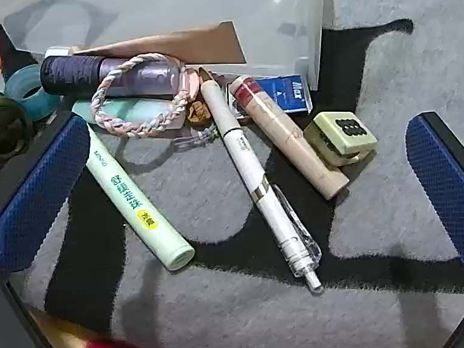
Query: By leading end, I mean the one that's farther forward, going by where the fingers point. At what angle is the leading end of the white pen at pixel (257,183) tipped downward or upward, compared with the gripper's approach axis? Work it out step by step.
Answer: Ends: upper (199,70); lower (320,292)
Axis, lower to upper (right, down, forward): x=-0.39, y=-0.81, z=0.44
Fingers: x=0.03, y=-0.64, z=0.77
Result: Up by 23 degrees.
